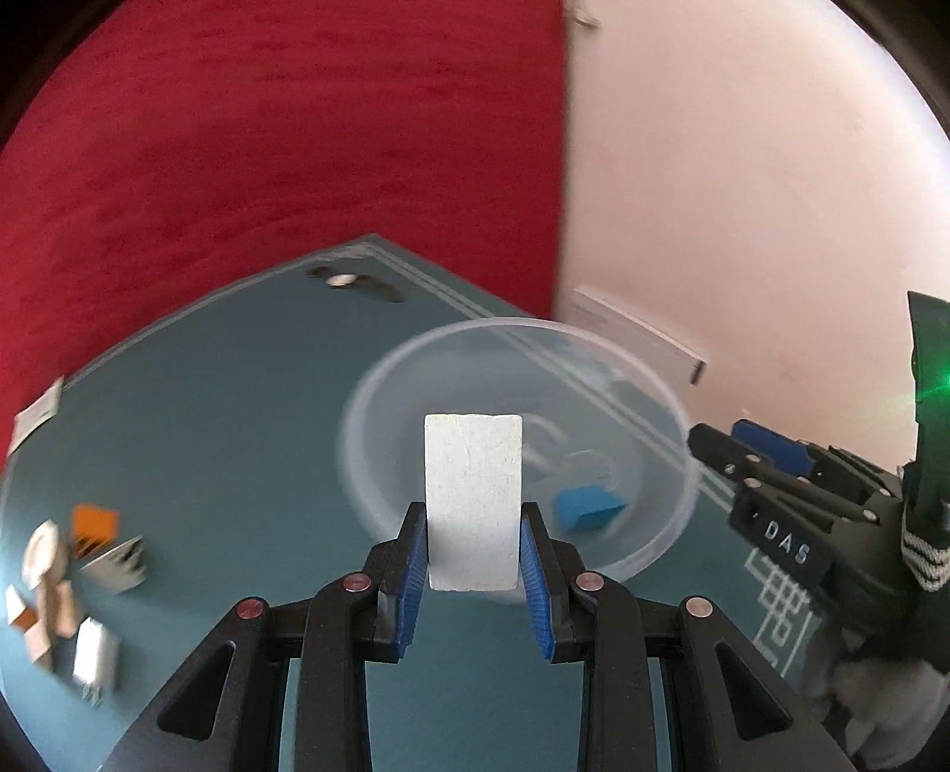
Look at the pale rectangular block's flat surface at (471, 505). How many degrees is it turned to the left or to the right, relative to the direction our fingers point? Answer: Left by 1 degree.
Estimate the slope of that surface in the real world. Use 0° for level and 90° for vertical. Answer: 47 degrees.
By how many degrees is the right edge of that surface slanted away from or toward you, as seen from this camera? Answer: Toward by 1 degree.
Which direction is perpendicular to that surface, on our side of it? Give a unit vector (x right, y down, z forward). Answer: x=-0.01, y=-0.04, z=-1.00
